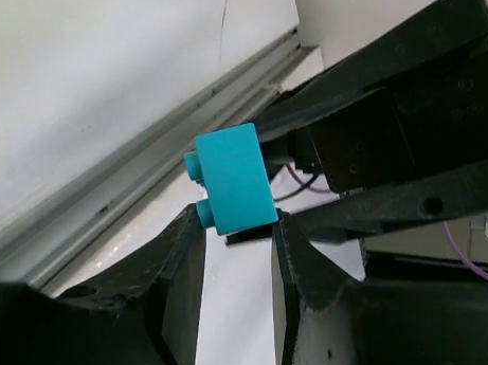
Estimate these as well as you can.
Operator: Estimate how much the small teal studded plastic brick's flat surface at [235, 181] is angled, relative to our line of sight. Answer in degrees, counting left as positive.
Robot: 0
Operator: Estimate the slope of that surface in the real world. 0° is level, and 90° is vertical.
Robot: 57°
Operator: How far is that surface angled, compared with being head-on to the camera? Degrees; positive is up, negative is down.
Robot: 5
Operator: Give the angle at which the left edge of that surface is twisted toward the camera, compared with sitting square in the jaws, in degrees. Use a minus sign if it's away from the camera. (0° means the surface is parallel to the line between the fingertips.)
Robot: 3
